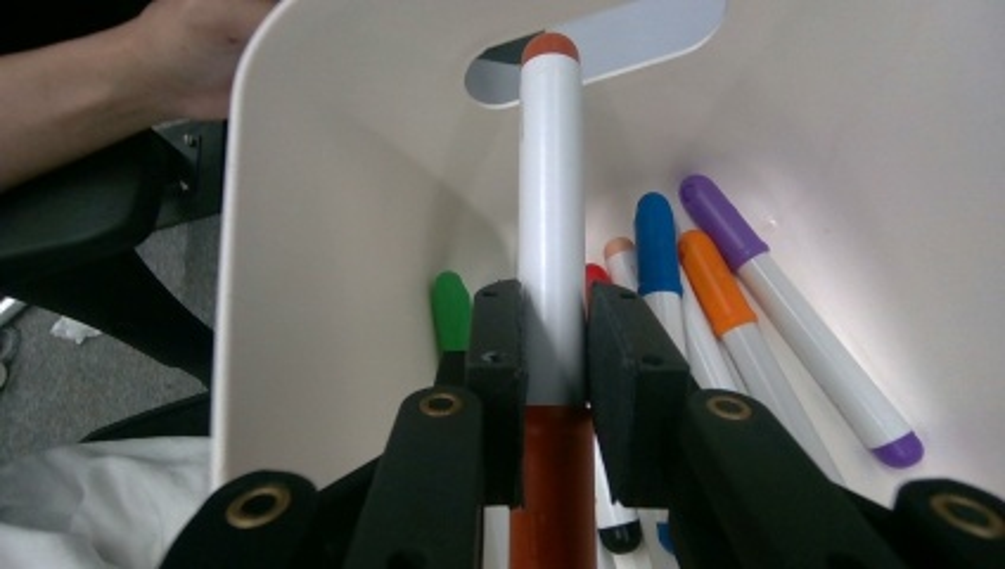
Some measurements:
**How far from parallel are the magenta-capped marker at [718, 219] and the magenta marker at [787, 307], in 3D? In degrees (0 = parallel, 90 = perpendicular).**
6 degrees

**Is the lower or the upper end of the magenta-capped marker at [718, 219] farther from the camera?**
The upper end

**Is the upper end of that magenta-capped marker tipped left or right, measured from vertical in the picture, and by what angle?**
39 degrees left

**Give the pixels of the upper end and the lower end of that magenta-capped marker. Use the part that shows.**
[686, 179] and [752, 259]

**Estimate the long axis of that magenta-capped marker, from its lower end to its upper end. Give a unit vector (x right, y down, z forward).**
(-0.46, -0.80, 0.39)

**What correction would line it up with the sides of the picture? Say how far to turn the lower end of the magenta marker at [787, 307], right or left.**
Turn it 37 degrees left

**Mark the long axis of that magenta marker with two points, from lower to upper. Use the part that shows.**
[907, 466] and [688, 177]

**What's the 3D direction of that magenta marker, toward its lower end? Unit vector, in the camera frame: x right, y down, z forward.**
(0.48, 0.83, -0.28)

